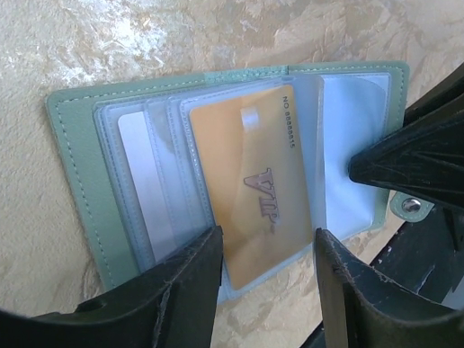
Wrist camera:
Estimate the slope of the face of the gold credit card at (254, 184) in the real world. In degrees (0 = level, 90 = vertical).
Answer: 3°
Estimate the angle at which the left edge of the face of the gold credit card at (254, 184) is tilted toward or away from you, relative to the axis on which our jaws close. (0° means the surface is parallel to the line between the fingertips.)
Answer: 40° toward
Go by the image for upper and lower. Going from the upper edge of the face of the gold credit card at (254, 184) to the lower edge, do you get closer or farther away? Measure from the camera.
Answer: farther away
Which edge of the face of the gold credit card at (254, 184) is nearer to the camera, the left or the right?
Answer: left
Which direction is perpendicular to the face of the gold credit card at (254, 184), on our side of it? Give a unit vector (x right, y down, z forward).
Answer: [0.53, 0.15, -0.83]
